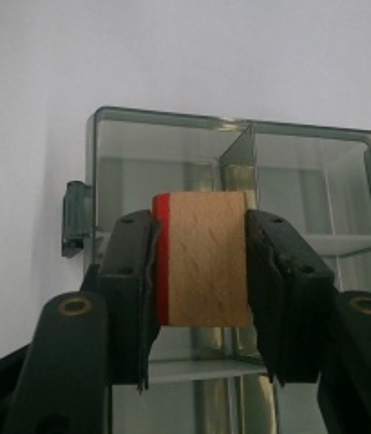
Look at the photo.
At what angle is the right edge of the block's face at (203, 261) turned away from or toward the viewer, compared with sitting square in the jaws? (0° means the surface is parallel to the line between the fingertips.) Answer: 0 degrees.
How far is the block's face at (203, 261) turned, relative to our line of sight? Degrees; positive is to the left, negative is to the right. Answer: -5
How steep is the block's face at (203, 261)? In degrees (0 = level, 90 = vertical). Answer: 13 degrees.
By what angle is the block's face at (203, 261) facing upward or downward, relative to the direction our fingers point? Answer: 31 degrees upward.
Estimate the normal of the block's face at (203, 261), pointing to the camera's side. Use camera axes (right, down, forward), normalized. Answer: x=0.05, y=-0.23, z=-0.97
